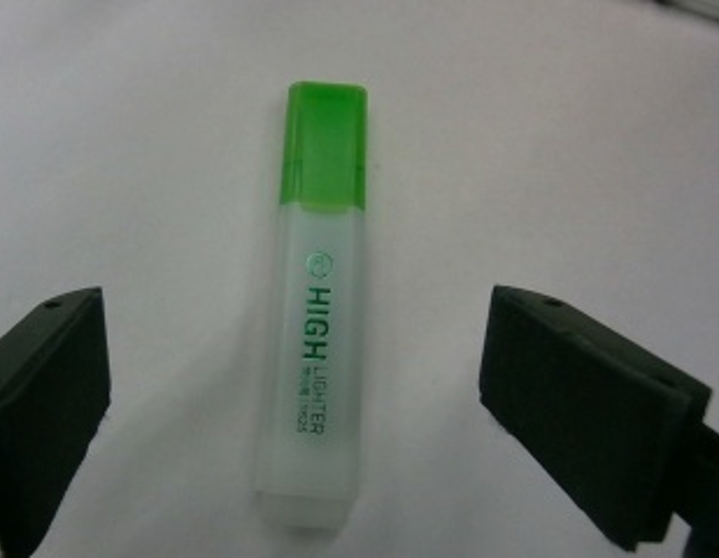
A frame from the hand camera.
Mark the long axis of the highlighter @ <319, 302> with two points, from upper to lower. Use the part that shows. <331, 83> and <306, 528>
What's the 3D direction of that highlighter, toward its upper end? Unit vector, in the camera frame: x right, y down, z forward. [0.03, -0.96, 0.27]
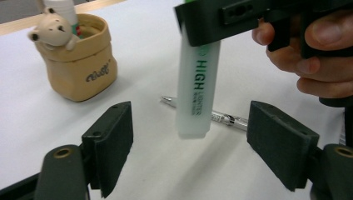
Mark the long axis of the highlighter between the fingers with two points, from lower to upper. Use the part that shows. <189, 139> and <204, 26>
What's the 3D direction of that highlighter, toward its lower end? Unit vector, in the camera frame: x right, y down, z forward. [-0.09, 0.93, 0.35]
